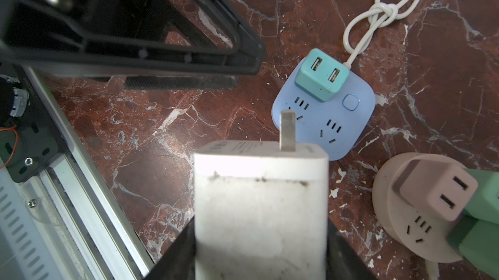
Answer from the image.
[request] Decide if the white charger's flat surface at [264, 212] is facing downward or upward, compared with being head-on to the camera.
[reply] Downward.
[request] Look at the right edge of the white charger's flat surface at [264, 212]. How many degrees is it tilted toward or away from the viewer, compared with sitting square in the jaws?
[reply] Toward the viewer by 8 degrees.
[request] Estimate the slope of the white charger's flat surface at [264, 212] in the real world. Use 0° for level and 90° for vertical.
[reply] 12 degrees.
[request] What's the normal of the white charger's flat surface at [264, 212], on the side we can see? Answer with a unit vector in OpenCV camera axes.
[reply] (-0.18, 0.17, -0.97)
